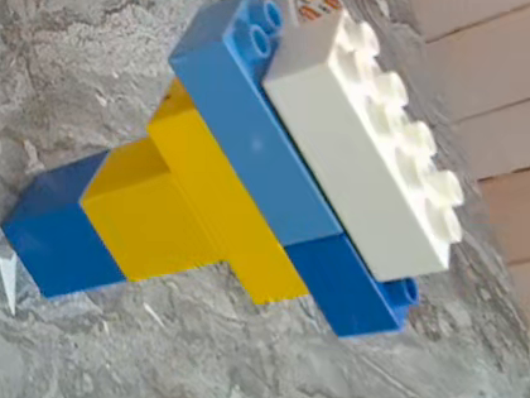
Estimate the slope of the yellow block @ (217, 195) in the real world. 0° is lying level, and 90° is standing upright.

2 deg

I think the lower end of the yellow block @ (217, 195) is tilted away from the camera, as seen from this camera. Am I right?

yes

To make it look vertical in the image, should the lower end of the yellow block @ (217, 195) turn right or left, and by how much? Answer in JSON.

{"turn": "left", "degrees": 31}

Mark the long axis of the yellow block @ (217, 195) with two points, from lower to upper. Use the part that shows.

(285, 307) and (155, 94)

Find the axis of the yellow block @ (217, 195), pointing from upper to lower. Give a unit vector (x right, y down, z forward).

(0.48, 0.80, 0.36)

